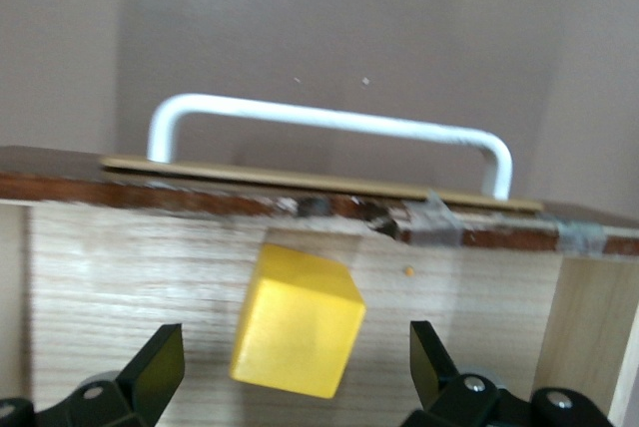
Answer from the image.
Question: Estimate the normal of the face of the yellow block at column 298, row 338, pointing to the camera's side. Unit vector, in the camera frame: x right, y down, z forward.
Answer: (0.12, 0.24, -0.96)

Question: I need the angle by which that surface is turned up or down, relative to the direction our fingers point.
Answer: 4° down.

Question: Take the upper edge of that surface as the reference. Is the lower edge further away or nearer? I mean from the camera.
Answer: Further away.

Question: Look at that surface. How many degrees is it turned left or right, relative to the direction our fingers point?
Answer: 7° right.

